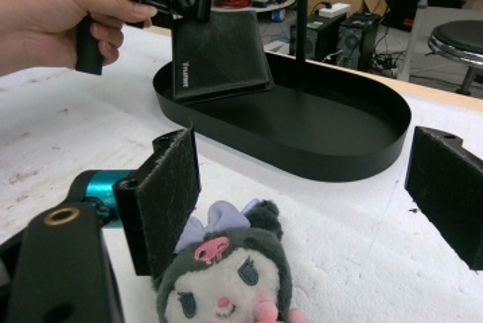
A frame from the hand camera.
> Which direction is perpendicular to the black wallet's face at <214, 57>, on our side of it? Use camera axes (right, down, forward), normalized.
(-0.11, -0.32, -0.94)
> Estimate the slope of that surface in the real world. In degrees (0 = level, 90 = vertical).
30 degrees
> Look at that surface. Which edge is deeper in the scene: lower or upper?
Upper
